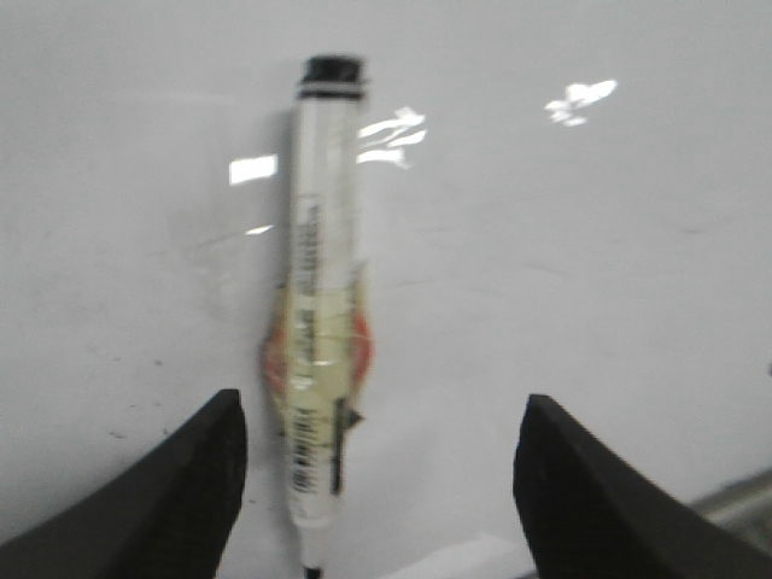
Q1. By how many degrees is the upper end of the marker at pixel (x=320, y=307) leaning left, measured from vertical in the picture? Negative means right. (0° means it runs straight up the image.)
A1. -1

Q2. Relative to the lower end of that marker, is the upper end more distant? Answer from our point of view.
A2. no

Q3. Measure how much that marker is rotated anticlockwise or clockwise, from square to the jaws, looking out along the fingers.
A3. 0°

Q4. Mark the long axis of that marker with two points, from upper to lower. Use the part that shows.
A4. (x=326, y=55) and (x=313, y=578)

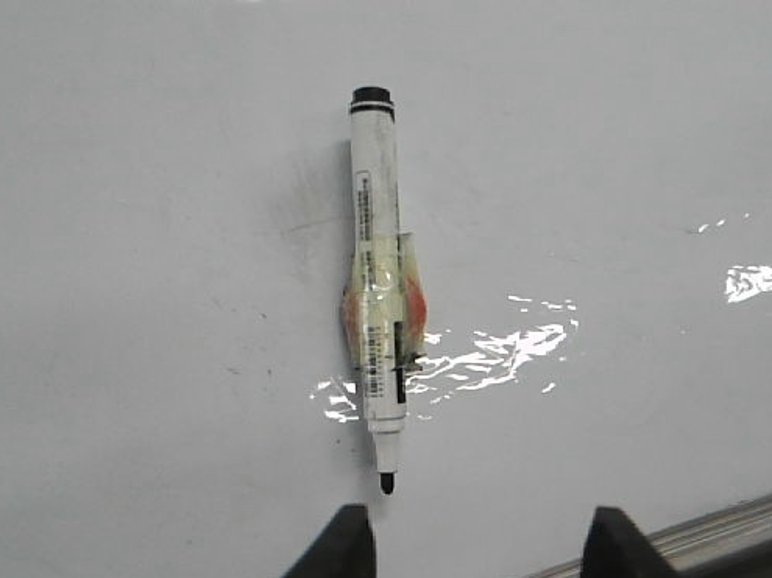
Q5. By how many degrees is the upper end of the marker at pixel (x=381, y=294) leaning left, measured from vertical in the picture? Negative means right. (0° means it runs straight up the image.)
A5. 2

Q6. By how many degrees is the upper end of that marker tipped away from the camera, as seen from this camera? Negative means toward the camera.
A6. 2

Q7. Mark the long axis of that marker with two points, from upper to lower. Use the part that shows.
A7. (x=374, y=88) and (x=388, y=493)

